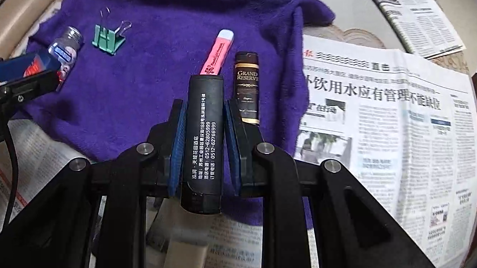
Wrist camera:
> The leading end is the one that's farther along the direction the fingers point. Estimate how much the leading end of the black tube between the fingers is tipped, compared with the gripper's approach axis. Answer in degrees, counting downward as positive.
-41
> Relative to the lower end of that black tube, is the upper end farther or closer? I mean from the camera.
farther
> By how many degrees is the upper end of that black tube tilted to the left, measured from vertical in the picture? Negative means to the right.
-3
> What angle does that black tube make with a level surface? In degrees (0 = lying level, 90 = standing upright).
5 deg
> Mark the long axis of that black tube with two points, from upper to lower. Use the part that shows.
208,68 and 200,214
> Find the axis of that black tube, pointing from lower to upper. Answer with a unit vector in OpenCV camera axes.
[0.00, -0.98, 0.21]
